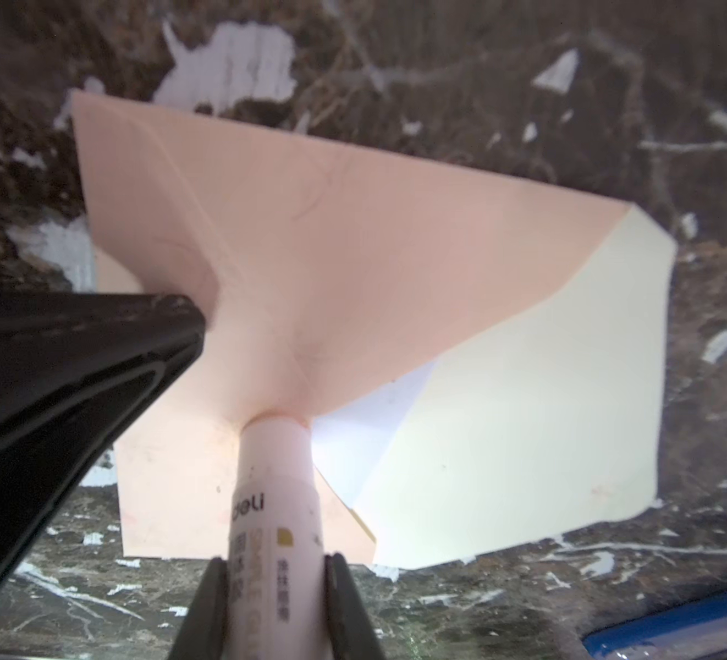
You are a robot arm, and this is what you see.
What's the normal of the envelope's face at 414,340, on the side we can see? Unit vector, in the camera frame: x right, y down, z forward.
[0.22, 0.58, -0.78]
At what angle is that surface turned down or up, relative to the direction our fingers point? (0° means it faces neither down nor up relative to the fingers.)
9 degrees down
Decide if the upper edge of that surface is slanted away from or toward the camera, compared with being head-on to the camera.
toward
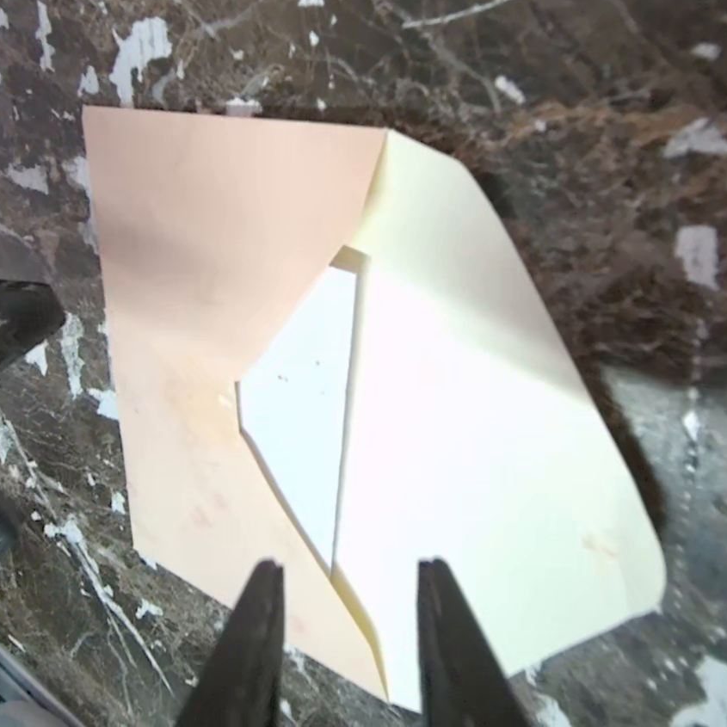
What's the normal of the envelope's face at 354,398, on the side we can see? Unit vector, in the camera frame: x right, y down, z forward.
[-0.48, 0.42, -0.77]
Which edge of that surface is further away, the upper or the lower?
lower
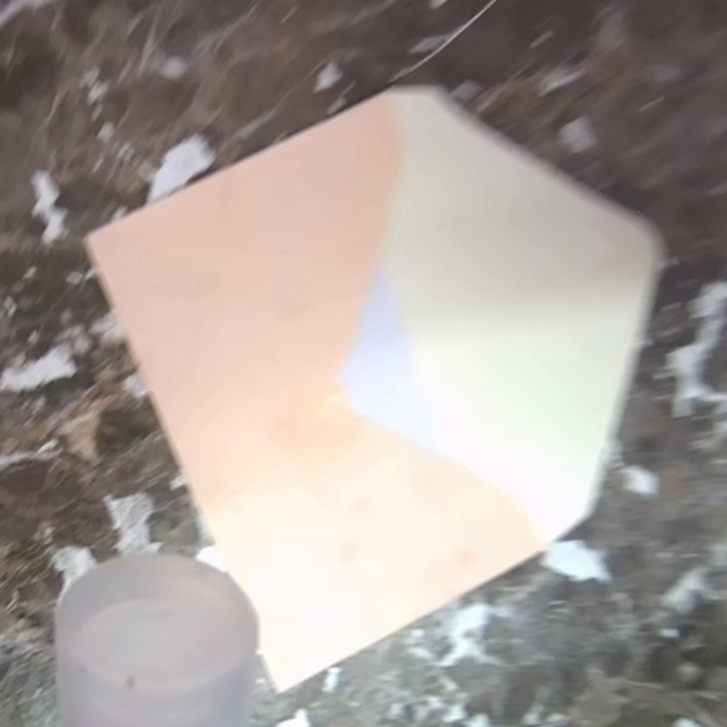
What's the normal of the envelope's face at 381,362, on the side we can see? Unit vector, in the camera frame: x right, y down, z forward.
[0.45, -0.11, -0.89]
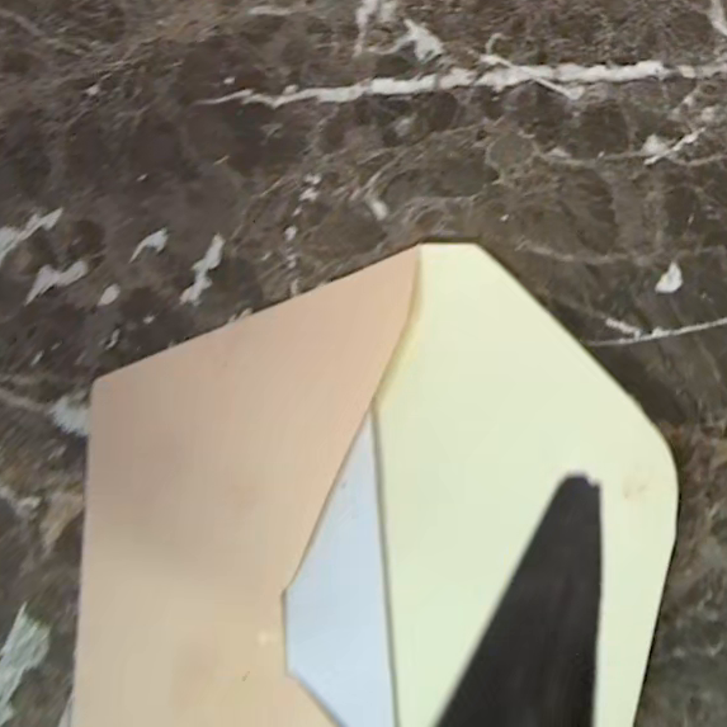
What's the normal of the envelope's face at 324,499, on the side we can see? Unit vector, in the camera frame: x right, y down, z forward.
[-0.51, -0.12, -0.85]
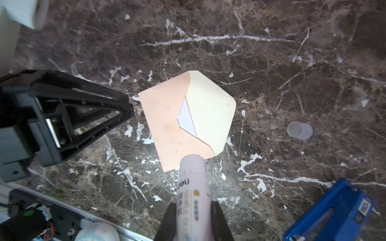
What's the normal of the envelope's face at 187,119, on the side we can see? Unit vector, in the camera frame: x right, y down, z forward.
[-0.15, 0.12, -0.98]
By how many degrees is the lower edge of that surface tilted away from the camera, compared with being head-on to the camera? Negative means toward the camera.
6
